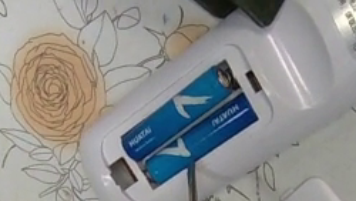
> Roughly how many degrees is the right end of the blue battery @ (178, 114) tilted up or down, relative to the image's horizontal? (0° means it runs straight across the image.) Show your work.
Ends: right (232, 75); left (126, 152)
Result: 36° up
